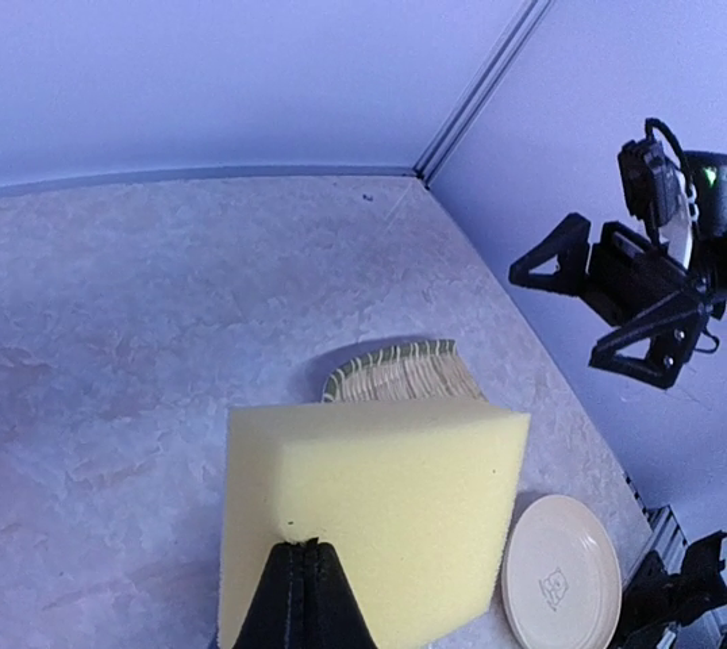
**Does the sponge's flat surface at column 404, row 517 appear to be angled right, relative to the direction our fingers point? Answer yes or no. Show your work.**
Normal (right, down, forward): (0.61, 0.05, -0.79)
Fingers: (-0.13, -0.44, 0.89)
Result: Yes

